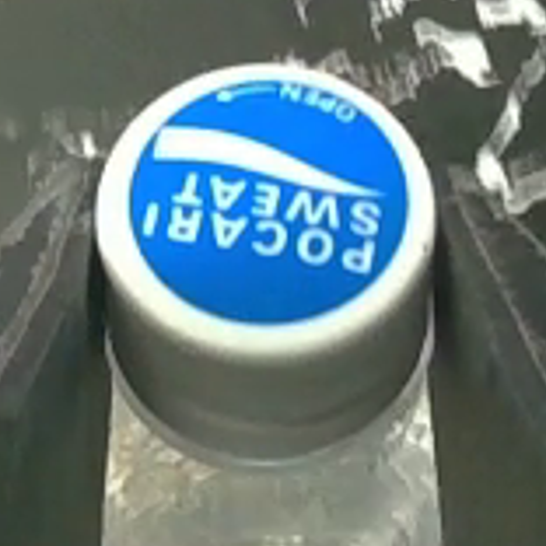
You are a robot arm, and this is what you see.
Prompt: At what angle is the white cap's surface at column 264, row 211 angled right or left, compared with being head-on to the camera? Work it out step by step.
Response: Normal (right, down, forward): x=-0.06, y=-0.38, z=-0.92
Result: left by 4°

